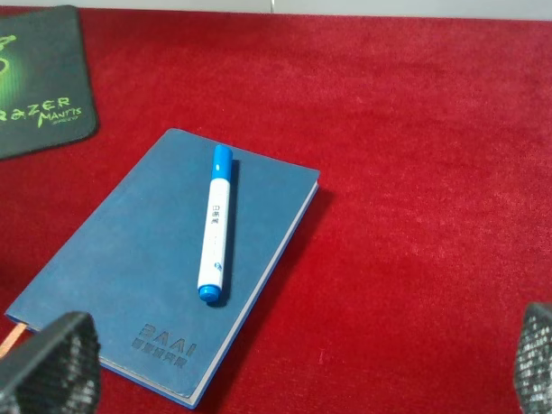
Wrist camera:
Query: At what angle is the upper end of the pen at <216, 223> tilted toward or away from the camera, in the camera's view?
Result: Away from the camera by 39 degrees
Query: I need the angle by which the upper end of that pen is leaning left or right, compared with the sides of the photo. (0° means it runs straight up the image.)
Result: Right by 6 degrees
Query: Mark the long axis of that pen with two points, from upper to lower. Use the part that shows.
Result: <224, 145> and <207, 301>
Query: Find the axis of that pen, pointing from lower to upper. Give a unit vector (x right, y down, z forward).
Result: x=0.02, y=-0.76, z=0.65
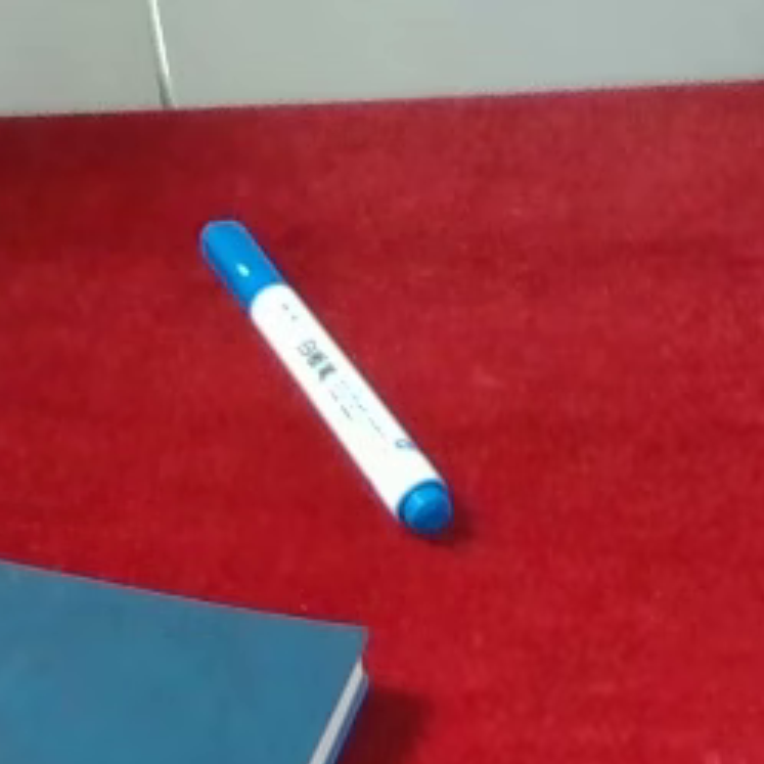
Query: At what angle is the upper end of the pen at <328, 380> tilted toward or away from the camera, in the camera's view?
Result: Away from the camera by 47 degrees
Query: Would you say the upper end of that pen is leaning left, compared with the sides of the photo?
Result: Yes
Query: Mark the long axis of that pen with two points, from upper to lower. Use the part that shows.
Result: <210, 223> and <442, 529>
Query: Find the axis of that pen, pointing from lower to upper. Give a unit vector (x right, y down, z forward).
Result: x=-0.44, y=-0.55, z=0.71
